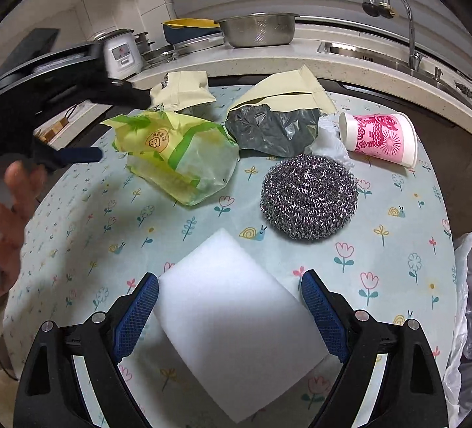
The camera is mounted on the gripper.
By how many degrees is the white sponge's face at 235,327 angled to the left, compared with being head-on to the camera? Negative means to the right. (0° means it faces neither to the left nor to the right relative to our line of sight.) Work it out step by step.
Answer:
Normal (right, down, forward): (-0.11, -0.62, -0.77)
Result: 6
